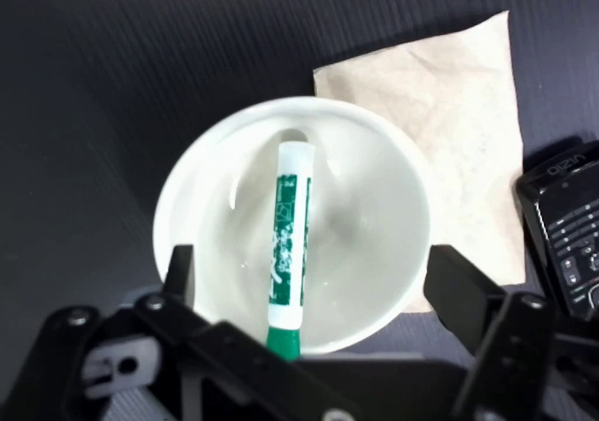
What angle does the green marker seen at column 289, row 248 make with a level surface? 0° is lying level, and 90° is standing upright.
22°
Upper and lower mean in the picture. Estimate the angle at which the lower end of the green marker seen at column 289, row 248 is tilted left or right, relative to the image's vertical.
left by 3°
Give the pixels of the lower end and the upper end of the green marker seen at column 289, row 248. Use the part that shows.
column 283, row 359 and column 296, row 141
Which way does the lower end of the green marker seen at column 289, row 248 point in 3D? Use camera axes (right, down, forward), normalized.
[-0.06, 1.00, 0.02]
